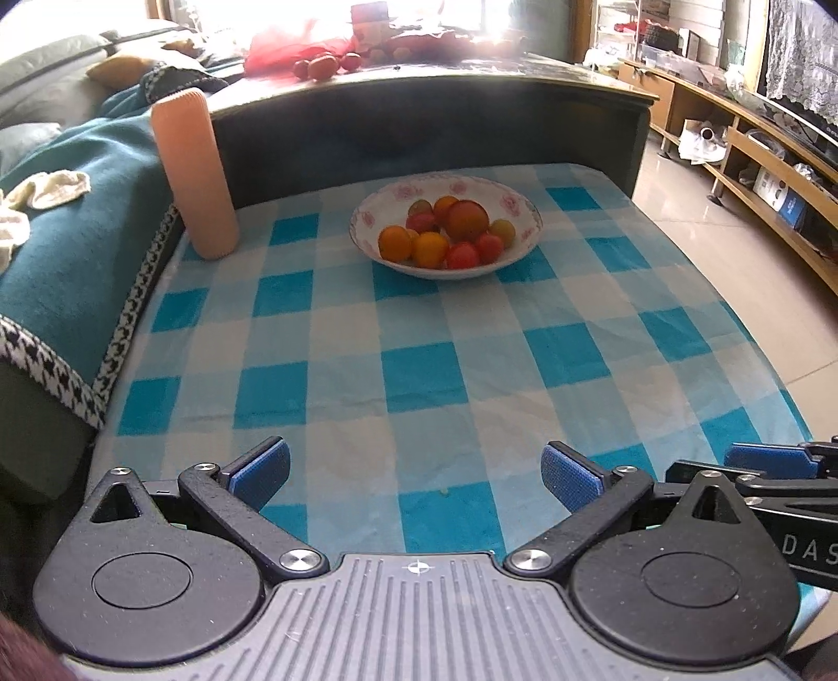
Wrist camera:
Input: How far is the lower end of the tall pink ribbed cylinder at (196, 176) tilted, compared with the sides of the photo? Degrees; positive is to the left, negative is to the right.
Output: -17
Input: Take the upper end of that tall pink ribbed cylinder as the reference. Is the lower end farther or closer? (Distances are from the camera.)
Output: farther
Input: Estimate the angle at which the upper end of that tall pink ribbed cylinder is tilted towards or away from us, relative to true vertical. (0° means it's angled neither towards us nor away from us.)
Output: 0°
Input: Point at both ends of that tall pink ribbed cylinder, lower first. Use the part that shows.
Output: (224, 257) and (173, 94)
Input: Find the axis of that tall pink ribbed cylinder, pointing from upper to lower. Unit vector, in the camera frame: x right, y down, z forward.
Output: (0.01, 0.66, 0.75)
